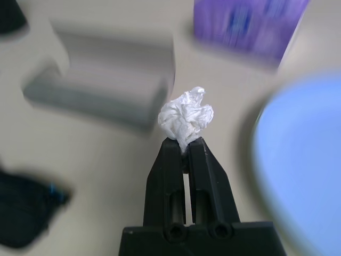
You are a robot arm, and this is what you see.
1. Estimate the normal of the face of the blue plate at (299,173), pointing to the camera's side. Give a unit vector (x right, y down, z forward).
[-0.05, -0.57, -0.82]
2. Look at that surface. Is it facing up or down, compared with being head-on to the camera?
up
